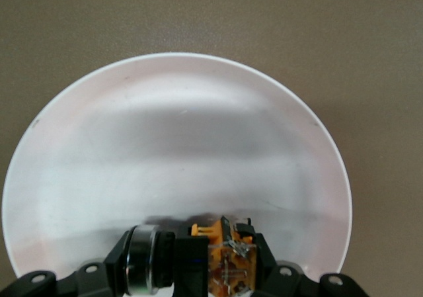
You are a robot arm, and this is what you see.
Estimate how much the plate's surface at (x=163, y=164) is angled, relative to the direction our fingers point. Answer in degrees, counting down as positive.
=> 6
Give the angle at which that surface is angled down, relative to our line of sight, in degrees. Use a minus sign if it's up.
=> 16
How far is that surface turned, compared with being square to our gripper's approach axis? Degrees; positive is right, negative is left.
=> 3
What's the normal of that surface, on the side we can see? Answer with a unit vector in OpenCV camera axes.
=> (0.06, 0.21, -0.98)
